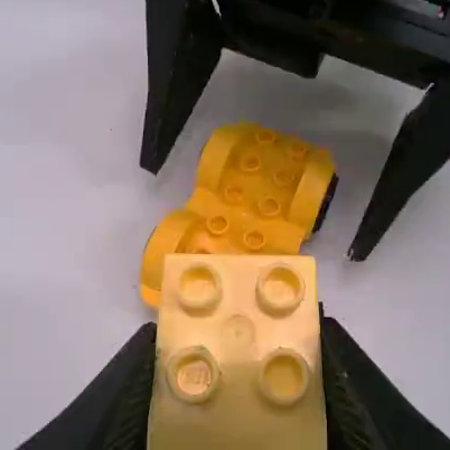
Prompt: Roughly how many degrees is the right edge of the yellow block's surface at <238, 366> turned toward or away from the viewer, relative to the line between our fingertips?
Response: 0°

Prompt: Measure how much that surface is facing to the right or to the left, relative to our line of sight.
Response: 0°

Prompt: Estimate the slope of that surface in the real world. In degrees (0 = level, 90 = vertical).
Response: 6°

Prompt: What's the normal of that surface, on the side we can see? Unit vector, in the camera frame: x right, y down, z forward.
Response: [-0.03, -0.31, -0.95]

